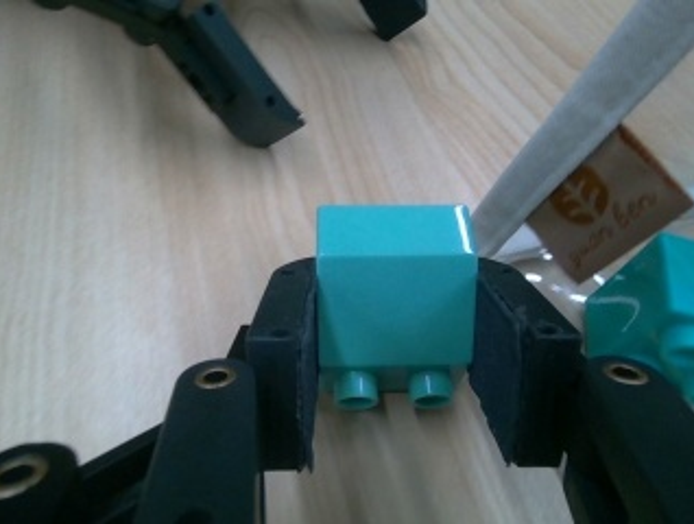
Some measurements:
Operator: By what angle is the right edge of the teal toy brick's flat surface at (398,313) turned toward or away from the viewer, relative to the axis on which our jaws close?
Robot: 1 deg toward
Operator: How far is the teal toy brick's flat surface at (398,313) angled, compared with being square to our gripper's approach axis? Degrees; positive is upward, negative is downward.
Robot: 12
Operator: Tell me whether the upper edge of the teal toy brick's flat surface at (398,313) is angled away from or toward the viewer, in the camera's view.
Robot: toward
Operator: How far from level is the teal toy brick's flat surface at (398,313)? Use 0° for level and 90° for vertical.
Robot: 40 deg
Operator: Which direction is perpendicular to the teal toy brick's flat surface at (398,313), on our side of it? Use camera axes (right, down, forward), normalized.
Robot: [-0.02, 0.10, -0.99]
